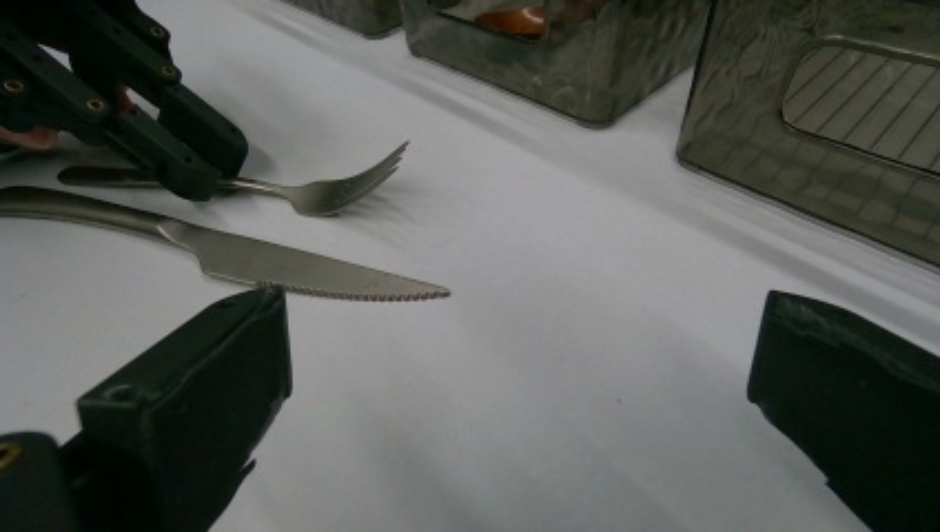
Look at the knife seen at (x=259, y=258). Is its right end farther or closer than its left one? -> closer
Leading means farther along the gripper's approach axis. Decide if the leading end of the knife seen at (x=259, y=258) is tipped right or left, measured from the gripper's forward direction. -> left
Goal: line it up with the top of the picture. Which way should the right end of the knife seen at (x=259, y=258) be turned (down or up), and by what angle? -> turn it 15° up
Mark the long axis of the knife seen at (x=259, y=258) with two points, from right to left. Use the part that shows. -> (x=444, y=309) and (x=1, y=189)
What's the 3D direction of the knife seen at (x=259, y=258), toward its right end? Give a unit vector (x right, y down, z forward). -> x=0.93, y=0.22, z=-0.28
